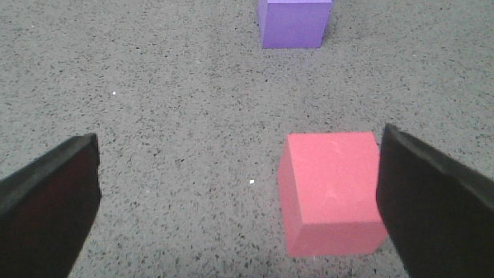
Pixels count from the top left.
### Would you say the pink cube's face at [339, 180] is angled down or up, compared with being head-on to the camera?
up

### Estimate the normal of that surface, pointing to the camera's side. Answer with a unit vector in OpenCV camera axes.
(0.04, -0.52, -0.85)

